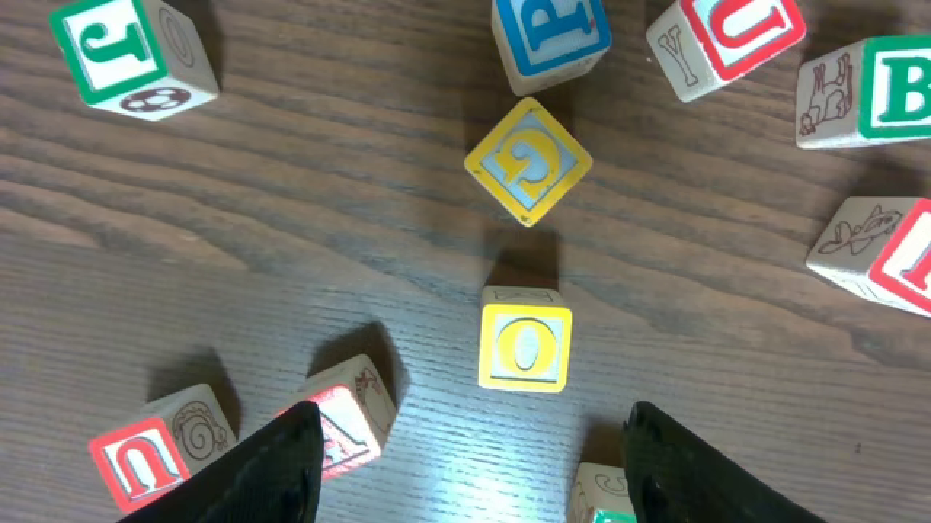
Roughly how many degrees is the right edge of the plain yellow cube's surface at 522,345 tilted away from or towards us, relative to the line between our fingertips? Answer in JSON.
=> {"direction": "towards", "degrees": 1}
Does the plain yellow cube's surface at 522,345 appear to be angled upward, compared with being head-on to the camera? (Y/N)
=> N
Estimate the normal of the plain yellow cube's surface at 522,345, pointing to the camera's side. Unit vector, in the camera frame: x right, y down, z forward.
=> (-0.03, 0.15, -0.99)
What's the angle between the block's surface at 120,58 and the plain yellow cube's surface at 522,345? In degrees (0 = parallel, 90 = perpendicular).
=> 1°
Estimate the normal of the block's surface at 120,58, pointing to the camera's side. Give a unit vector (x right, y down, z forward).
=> (-0.02, 0.15, -0.99)
